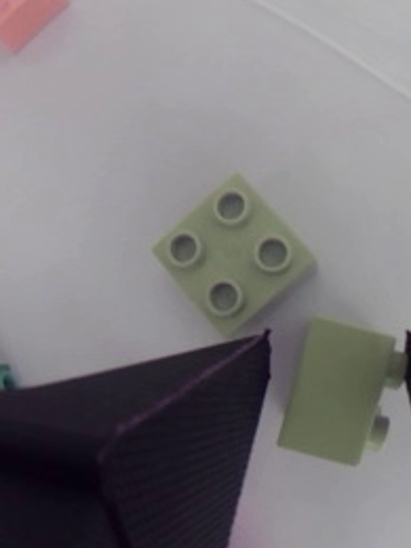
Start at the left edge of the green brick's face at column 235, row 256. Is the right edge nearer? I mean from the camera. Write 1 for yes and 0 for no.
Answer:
1
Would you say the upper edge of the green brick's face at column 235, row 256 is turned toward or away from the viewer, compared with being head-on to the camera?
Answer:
away
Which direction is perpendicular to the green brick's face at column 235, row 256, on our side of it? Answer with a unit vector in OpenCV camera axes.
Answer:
[-0.32, -0.11, -0.94]
